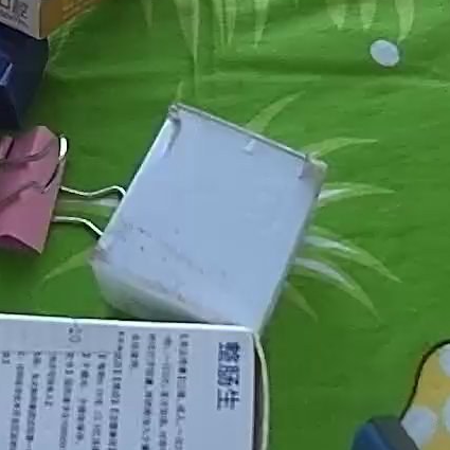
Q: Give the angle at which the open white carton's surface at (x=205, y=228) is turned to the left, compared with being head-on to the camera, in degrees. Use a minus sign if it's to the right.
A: -2
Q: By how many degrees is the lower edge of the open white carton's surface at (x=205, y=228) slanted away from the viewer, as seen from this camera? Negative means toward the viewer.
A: -21
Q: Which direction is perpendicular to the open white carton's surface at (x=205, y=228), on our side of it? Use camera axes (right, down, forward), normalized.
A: (0.07, -0.35, -0.93)
